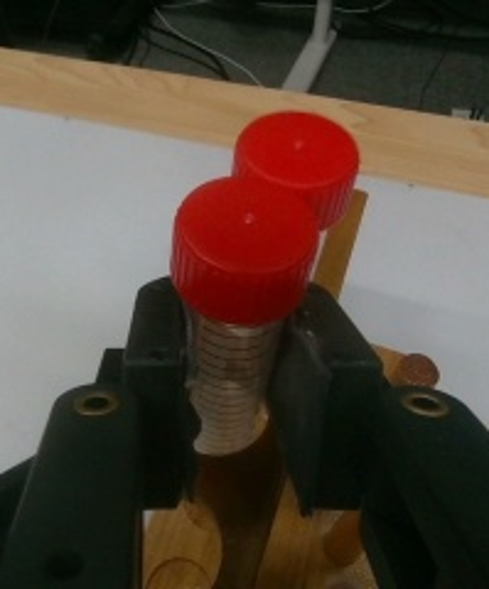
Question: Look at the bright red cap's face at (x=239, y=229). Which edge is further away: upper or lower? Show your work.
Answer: Normal (right, down, forward): (0.10, -0.54, -0.83)
Result: Upper.

